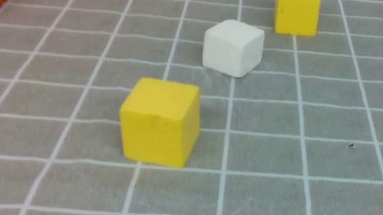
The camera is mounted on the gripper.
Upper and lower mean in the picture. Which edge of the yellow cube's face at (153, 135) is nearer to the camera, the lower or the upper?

upper

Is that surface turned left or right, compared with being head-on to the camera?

left

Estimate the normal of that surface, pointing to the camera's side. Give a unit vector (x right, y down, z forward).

x=-0.28, y=0.55, z=-0.79

